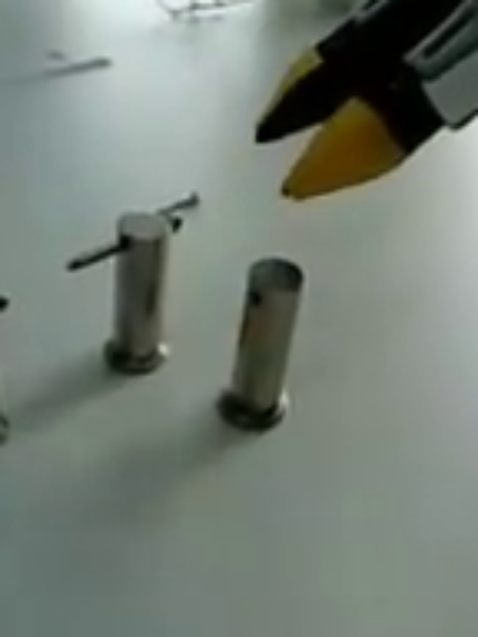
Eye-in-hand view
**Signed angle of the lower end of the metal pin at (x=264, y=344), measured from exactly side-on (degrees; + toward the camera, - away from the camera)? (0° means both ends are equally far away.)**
-40

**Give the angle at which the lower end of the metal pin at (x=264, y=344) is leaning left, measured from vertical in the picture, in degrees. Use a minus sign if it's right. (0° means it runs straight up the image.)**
10

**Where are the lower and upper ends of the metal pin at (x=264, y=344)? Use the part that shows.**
(x=247, y=429) and (x=278, y=259)

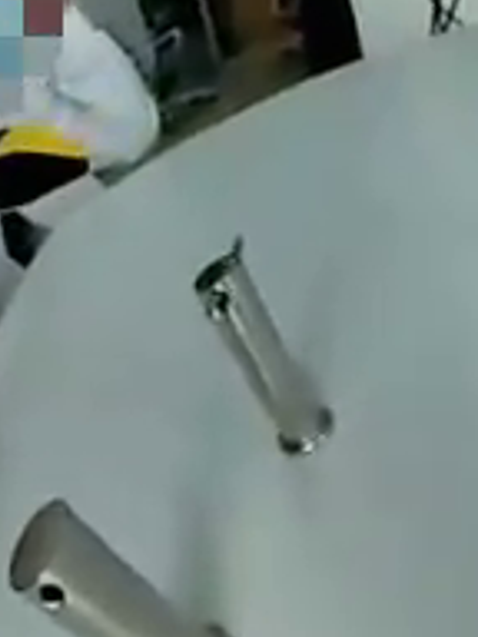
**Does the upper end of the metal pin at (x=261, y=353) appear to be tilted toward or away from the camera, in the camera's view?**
Toward.

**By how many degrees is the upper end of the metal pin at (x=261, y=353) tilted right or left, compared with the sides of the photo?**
30° left.

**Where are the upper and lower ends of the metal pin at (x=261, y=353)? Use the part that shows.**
(x=210, y=260) and (x=316, y=446)

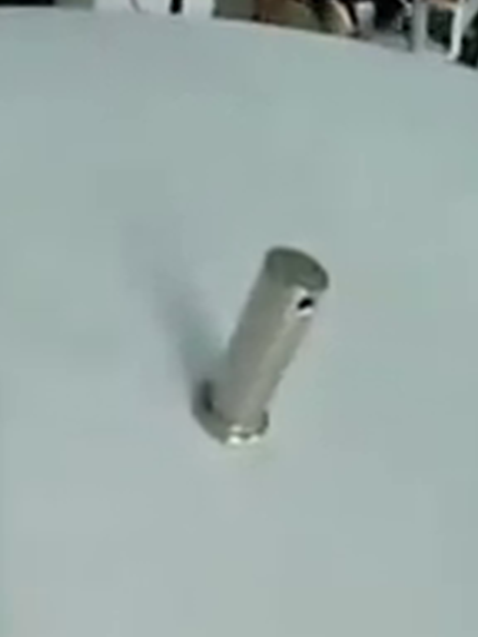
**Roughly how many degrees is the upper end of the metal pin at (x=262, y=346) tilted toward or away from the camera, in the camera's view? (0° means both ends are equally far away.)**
38° toward.

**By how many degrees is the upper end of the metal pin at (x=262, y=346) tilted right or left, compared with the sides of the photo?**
25° right.

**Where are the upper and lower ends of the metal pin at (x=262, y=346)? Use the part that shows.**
(x=304, y=253) and (x=217, y=438)

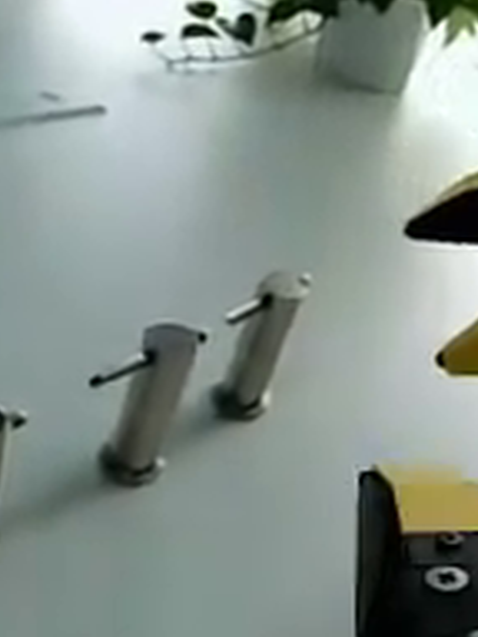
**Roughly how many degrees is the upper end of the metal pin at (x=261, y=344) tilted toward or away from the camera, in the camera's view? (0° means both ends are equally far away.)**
36° toward.

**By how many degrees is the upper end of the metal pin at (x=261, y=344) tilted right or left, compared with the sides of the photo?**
21° right.

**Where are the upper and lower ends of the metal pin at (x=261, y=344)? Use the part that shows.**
(x=288, y=268) and (x=231, y=419)

